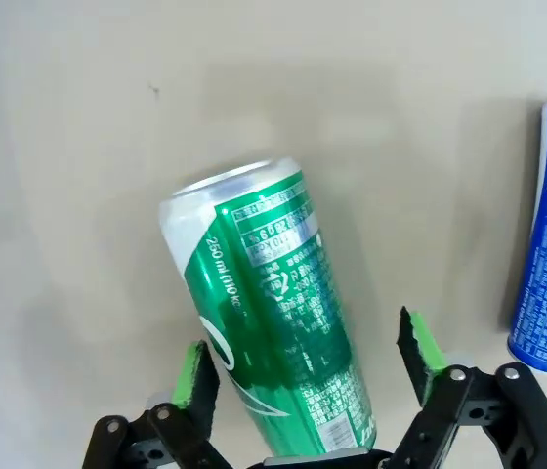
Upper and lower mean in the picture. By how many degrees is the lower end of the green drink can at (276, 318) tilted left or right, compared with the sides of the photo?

22 degrees right

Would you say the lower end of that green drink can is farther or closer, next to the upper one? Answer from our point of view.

Farther

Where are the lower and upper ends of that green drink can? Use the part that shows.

(336, 463) and (221, 172)

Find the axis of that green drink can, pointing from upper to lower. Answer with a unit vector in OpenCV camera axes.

x=0.33, y=0.92, z=0.20

